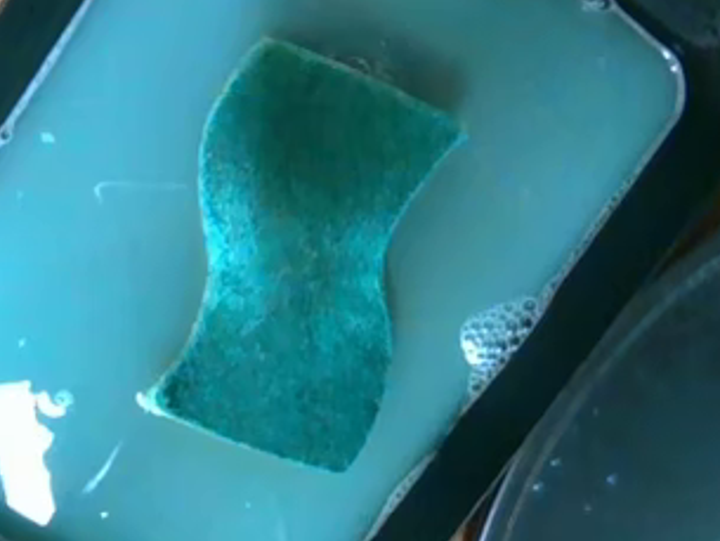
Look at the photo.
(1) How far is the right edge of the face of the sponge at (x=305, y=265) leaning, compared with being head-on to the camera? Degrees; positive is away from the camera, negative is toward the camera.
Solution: 5
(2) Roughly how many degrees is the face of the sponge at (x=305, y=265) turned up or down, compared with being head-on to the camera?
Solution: 3 deg down.
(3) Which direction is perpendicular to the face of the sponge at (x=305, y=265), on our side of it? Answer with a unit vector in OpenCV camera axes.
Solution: (0.15, 0.07, -0.99)
